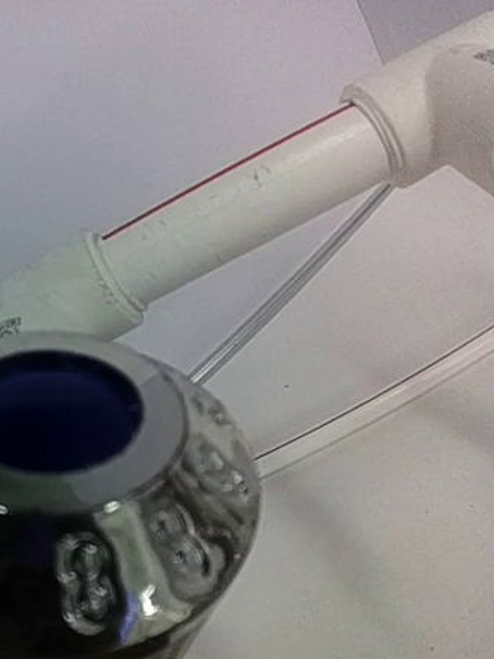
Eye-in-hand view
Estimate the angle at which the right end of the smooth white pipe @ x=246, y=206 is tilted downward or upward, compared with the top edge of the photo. Up by 30 degrees
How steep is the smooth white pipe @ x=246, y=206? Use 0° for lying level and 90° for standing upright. 0 degrees
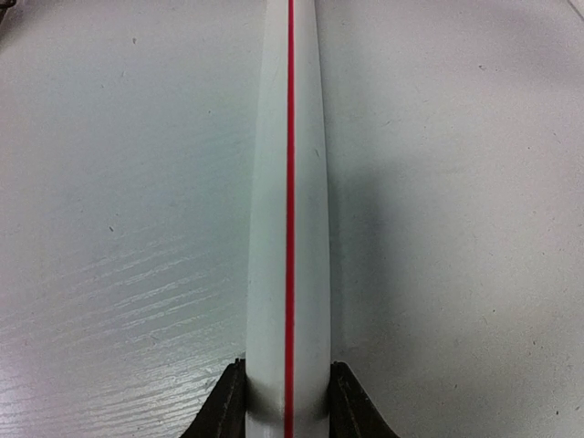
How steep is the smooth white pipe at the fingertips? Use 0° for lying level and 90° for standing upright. 1 degree
